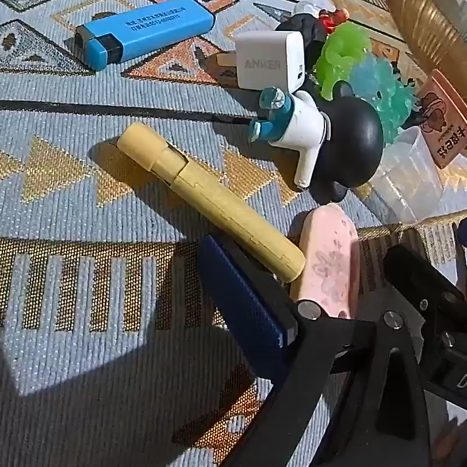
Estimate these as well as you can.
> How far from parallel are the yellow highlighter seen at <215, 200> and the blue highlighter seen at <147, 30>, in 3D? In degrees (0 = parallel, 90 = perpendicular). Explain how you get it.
Ends: left <124, 130>; right <301, 272>
Axis, right to left (right, down, forward): (-0.77, -0.61, -0.16)
Other ends: right <213, 9>; left <81, 53>
Other axis, left to right: (0.65, -0.51, 0.56)
Result: 74°
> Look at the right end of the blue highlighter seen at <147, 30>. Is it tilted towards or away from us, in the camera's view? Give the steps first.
Ends: right <213, 9>; left <81, 53>
Axis, left to right (right, down, forward): (0.65, -0.51, 0.56)
Result: away
